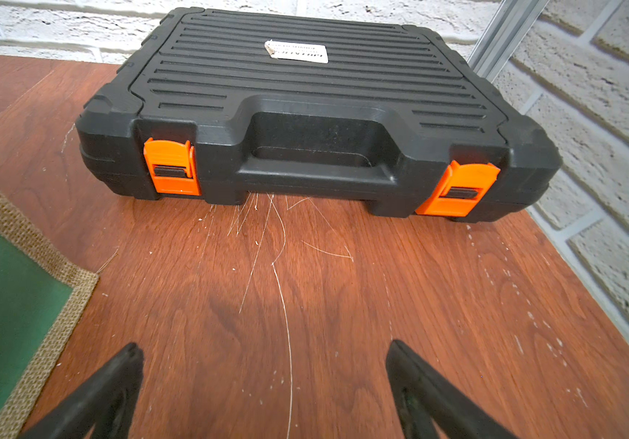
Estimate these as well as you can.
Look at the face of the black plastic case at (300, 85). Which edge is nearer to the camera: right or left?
the left edge
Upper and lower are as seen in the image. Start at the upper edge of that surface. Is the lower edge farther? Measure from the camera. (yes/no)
no
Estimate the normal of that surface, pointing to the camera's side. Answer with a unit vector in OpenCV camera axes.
(0.21, -0.59, -0.78)
